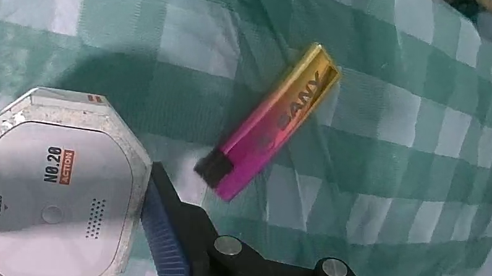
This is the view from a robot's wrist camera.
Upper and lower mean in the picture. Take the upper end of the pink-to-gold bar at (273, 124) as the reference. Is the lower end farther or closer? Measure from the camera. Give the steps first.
Ends: lower (211, 188); upper (330, 54)
Axis, upper to lower (right, down, forward): (-0.70, 0.71, -0.12)
Result: Closer.
